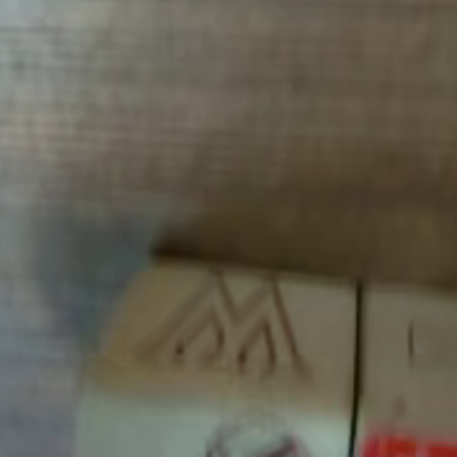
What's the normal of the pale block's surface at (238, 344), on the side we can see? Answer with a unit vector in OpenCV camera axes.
x=0.01, y=-0.88, z=-0.47
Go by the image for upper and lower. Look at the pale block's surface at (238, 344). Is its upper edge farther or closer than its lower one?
farther
